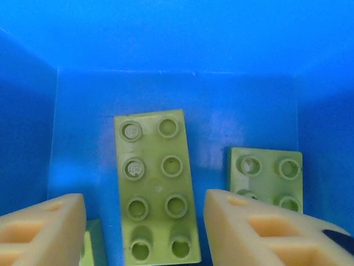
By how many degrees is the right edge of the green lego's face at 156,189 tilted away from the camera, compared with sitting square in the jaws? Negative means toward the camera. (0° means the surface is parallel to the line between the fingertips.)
-5
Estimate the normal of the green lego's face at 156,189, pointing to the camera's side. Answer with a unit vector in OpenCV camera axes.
x=0.05, y=-0.02, z=-1.00
